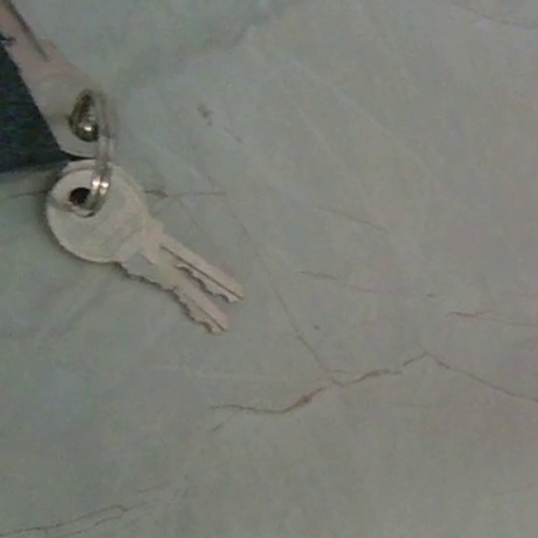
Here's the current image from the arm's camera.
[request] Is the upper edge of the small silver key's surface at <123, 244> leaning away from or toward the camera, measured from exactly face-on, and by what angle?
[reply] 0°.
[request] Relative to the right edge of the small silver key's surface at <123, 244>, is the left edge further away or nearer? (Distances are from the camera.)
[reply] Nearer.
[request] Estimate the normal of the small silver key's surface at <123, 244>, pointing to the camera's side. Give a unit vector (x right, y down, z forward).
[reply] x=0.55, y=0.03, z=-0.83
